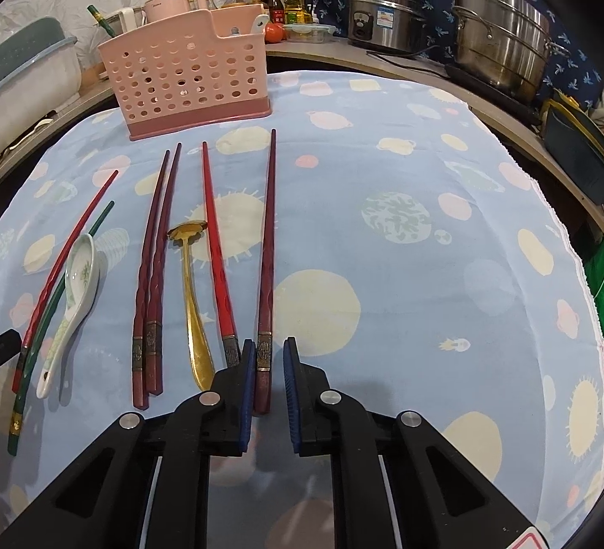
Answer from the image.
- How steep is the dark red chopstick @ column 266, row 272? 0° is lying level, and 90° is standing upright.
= 1°.
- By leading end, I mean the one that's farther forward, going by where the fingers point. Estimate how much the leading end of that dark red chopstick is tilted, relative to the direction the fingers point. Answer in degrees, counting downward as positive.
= -45
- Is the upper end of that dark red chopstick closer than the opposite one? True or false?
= False.
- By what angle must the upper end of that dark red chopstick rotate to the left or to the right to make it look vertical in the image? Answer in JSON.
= {"turn": "left", "degrees": 2}
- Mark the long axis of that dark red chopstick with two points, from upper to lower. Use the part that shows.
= column 273, row 129 and column 261, row 415
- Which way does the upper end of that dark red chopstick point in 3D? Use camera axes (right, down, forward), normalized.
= [-0.03, -0.84, 0.53]
